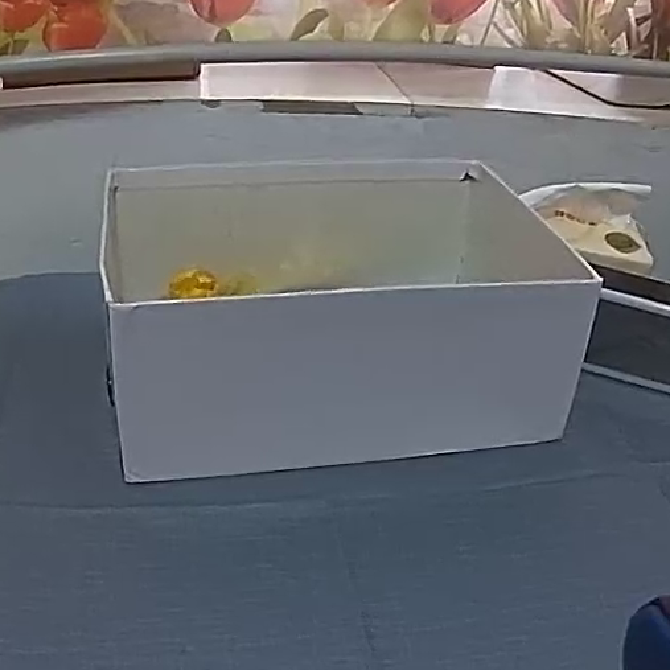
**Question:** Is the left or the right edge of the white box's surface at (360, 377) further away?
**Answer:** The right edge.

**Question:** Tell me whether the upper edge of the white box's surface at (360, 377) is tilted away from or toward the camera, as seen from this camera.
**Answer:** Toward the camera.

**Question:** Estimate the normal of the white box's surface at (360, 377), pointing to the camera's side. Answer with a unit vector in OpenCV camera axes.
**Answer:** x=0.23, y=0.53, z=-0.82

